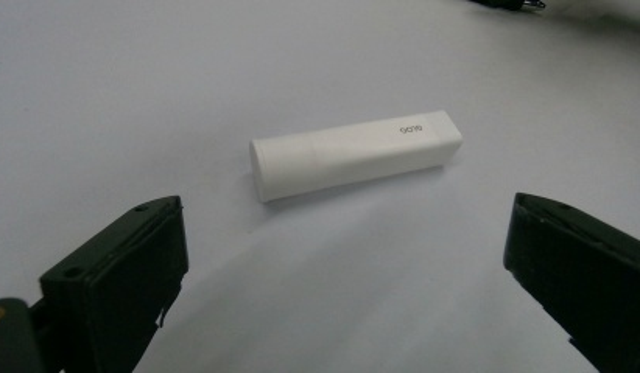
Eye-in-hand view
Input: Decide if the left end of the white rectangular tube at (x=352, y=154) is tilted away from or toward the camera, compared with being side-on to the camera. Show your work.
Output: Ends: left (x=252, y=174); right (x=461, y=132)
Axis, right to left (right, down, forward): [-0.93, 0.21, -0.29]
Result: toward the camera
